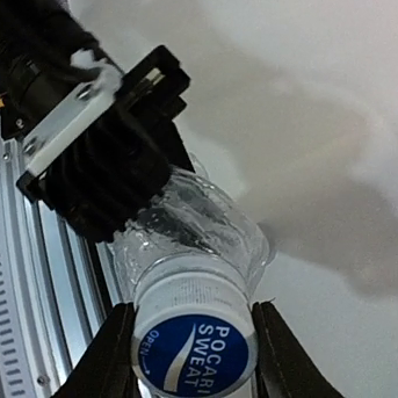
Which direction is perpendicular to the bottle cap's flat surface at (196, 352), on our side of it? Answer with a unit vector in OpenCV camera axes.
x=0.04, y=0.13, z=-0.99
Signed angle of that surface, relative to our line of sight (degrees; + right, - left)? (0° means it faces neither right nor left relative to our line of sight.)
2
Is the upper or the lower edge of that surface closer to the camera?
Upper
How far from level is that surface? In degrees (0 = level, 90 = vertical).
33 deg
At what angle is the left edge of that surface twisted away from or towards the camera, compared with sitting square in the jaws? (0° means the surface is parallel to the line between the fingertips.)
Towards by 1 deg
